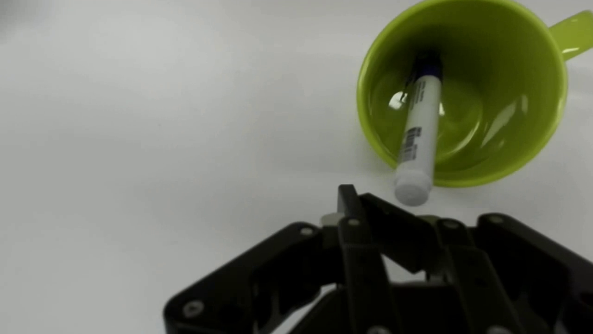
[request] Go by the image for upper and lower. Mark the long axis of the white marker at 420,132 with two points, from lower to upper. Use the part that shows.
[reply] 410,205 and 431,54
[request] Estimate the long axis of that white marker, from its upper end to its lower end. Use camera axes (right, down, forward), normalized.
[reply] (-0.32, 0.68, -0.66)
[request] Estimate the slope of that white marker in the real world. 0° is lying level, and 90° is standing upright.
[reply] 48°.
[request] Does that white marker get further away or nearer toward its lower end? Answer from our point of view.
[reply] Nearer.
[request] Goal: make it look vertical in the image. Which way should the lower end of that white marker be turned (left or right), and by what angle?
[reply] Turn it 8° right.
